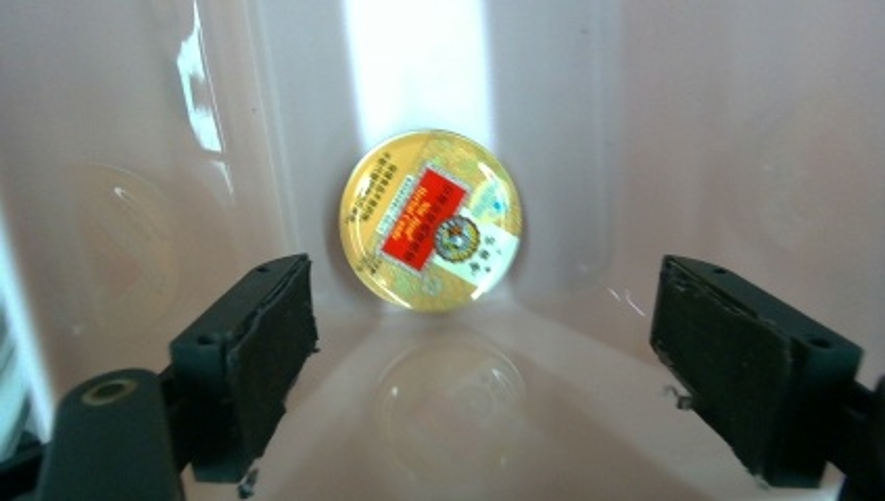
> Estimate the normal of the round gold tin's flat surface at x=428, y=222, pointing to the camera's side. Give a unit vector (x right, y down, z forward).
x=0.07, y=0.18, z=-0.98
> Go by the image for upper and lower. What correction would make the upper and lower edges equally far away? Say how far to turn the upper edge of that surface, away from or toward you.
turn it 7 degrees away from me
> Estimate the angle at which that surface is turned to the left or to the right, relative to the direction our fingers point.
4 degrees right
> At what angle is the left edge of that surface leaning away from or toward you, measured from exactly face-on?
3 degrees toward
